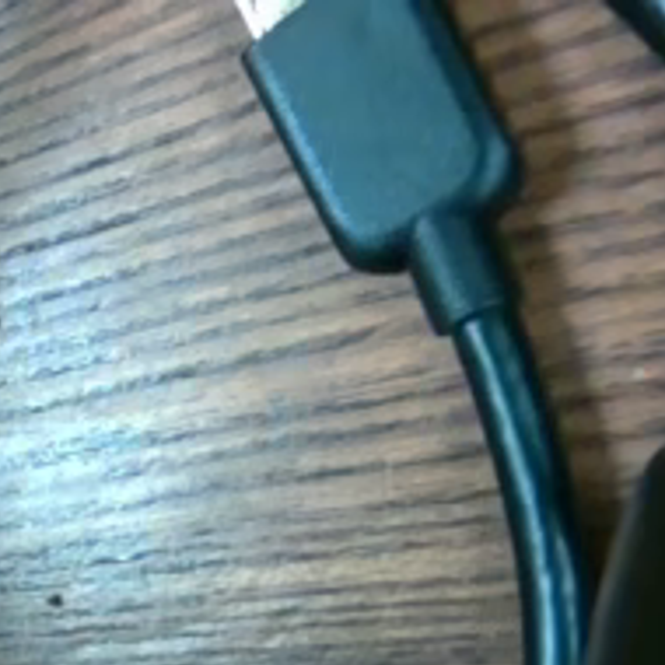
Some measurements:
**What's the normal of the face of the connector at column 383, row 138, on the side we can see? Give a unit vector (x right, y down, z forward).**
[-0.22, -0.01, -0.97]

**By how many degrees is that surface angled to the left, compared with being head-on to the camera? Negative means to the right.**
11

